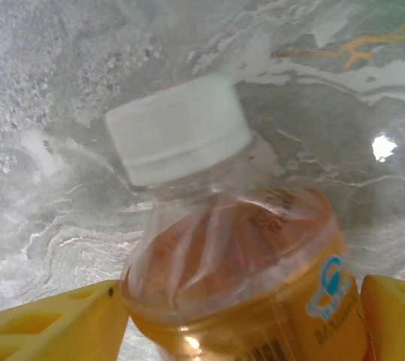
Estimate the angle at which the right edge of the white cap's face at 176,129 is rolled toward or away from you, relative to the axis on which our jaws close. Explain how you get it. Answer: Normal (right, down, forward): (-0.22, 0.36, -0.91)
Line between the fingertips: (0.99, -0.02, -0.14)
Result: 6° toward
